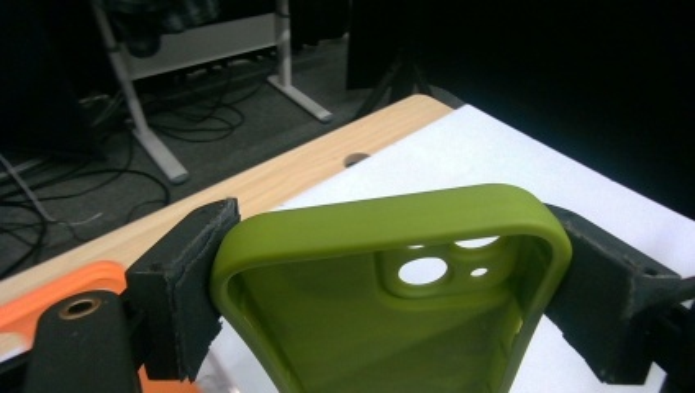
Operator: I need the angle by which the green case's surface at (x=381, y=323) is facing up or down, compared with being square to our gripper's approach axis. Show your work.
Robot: Normal (right, down, forward): [0.03, 0.60, -0.80]
Fingers: [0.00, -0.32, 0.95]
Result: Down by 18°
